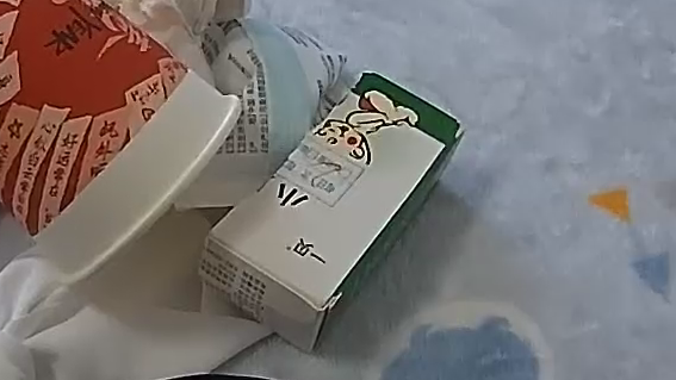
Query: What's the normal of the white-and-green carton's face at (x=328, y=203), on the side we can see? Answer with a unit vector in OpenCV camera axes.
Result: x=0.12, y=-0.60, z=-0.79
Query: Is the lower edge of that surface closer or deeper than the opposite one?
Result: Closer
